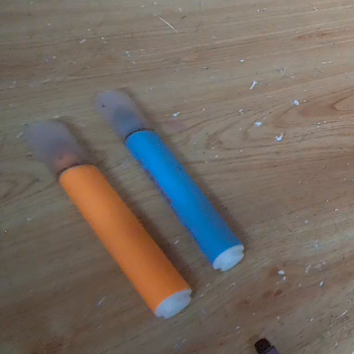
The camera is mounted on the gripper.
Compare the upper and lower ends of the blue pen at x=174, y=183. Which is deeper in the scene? upper
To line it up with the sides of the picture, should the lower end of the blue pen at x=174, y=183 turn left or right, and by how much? turn it 37 degrees left
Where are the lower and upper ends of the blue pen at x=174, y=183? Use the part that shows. x=236, y=264 and x=106, y=91
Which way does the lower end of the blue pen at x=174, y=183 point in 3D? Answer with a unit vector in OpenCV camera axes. [0.46, 0.72, -0.52]
